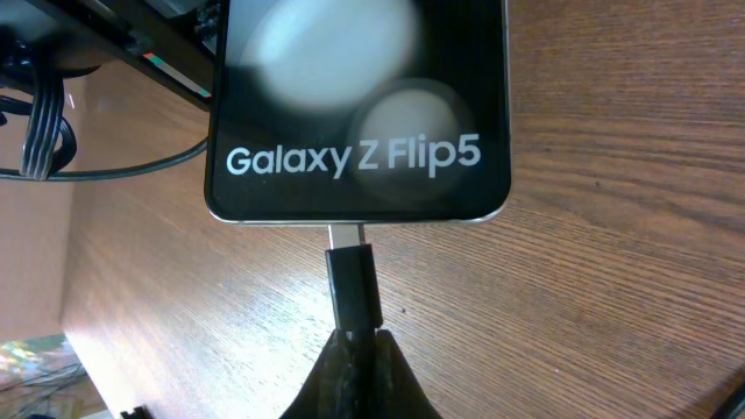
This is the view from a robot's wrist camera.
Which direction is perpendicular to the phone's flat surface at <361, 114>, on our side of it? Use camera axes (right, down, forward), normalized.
[-0.22, -0.14, -0.97]
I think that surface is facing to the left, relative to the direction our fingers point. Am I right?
Yes.
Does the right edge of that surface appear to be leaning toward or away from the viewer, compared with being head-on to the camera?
Toward.
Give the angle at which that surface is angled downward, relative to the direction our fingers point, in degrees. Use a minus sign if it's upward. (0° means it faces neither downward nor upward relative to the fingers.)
-33
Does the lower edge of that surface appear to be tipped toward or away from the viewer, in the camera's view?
Toward.
